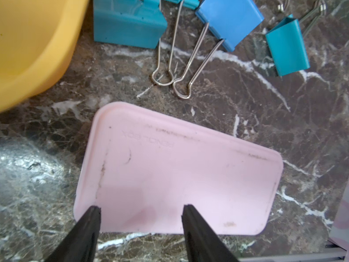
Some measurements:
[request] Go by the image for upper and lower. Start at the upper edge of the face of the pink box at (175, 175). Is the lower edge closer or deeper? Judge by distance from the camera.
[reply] Deeper.
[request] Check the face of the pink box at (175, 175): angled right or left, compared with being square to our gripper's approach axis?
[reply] Right.
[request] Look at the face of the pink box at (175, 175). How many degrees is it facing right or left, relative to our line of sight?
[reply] 33° right.
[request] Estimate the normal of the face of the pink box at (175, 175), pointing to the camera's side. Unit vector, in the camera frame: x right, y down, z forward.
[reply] [0.50, 0.14, -0.85]
